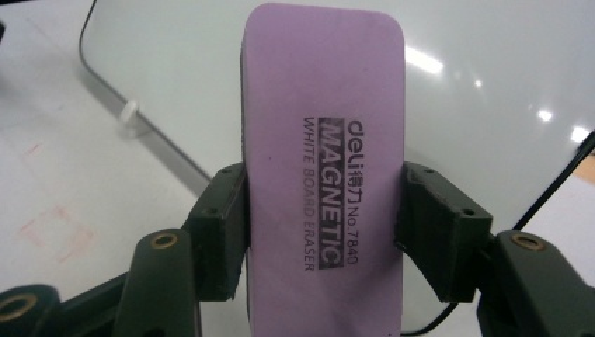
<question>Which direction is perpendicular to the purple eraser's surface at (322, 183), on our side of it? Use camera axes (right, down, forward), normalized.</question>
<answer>(0.11, 0.06, -0.99)</answer>
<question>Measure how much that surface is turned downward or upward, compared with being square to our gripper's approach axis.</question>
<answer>upward by 14°</answer>
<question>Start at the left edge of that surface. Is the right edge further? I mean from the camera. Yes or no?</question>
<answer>yes</answer>
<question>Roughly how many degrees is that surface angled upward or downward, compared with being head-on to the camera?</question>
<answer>downward by 6°</answer>
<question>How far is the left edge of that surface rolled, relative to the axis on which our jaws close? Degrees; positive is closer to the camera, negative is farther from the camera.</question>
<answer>6</answer>
